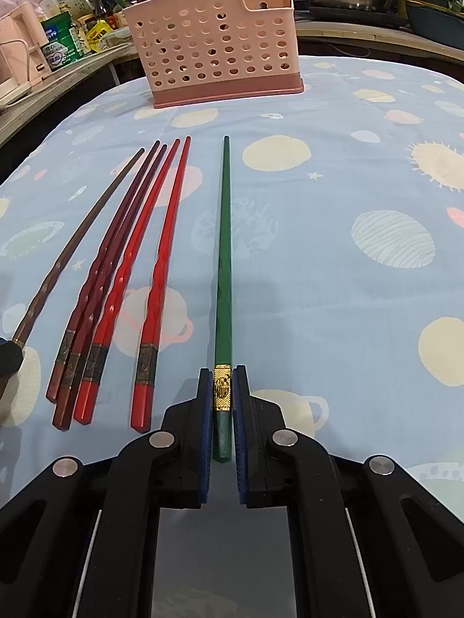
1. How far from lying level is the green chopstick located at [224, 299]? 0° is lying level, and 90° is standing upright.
2°
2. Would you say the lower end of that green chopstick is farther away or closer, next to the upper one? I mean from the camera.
closer
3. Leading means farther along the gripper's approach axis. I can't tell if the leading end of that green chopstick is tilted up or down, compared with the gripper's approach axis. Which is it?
up
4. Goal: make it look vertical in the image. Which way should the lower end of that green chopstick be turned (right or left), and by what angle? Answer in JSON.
{"turn": "right", "degrees": 1}
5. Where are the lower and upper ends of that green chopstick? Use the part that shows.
[221, 462] and [226, 136]
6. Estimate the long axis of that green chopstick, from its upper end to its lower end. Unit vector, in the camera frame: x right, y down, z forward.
(0.00, 0.83, -0.56)
